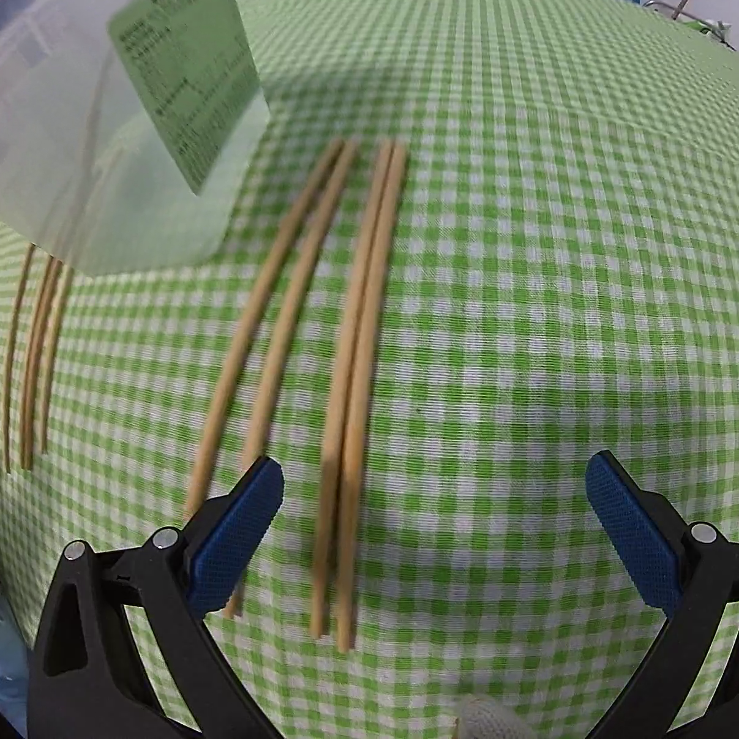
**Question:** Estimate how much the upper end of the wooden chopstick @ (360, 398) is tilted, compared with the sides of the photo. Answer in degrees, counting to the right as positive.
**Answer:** 7

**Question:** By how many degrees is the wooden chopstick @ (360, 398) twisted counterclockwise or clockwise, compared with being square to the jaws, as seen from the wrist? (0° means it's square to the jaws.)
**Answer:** 5° CW

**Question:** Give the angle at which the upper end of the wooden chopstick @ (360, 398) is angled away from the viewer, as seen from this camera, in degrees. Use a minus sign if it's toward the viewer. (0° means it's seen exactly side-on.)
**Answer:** 12

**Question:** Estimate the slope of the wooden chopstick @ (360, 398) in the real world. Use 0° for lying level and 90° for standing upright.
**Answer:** 0°

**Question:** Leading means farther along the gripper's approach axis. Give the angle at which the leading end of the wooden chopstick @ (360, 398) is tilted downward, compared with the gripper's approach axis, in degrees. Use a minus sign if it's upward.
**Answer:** -59

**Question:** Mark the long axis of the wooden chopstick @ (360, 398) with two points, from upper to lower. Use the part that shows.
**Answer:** (401, 144) and (342, 652)

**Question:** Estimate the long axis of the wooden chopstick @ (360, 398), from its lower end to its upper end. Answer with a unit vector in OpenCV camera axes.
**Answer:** (0.12, -0.97, 0.21)

